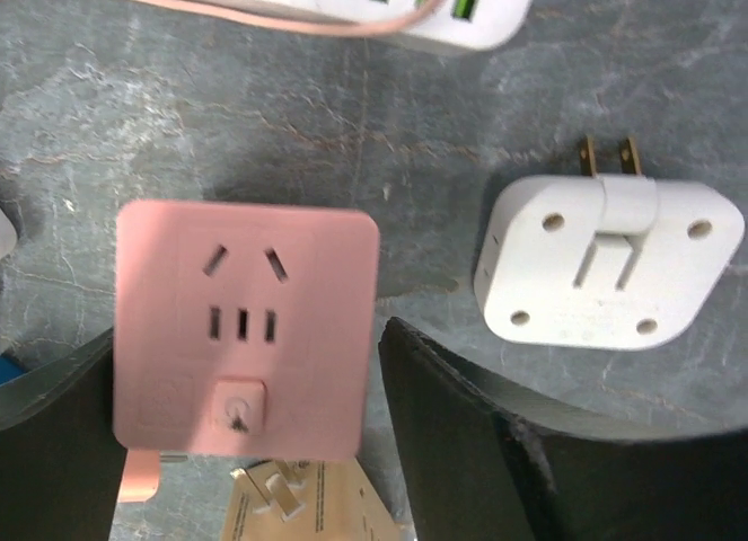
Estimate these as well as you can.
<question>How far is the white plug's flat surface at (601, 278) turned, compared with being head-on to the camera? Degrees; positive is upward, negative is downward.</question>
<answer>-34</answer>
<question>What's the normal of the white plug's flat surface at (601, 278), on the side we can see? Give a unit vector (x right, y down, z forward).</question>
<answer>x=0.06, y=0.51, z=-0.86</answer>
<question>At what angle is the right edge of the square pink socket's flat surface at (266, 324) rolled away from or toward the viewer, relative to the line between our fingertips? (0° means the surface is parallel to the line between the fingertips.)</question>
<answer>toward by 2 degrees</answer>
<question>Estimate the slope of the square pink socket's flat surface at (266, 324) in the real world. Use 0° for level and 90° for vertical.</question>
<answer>14 degrees</answer>
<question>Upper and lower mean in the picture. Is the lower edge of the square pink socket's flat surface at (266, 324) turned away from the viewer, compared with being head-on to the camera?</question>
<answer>yep</answer>
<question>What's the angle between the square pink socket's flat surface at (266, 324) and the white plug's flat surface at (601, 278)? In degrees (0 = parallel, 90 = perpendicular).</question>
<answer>24 degrees</answer>
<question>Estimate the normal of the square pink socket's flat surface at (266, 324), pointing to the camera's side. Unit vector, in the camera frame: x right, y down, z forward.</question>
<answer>x=0.17, y=0.13, z=-0.98</answer>
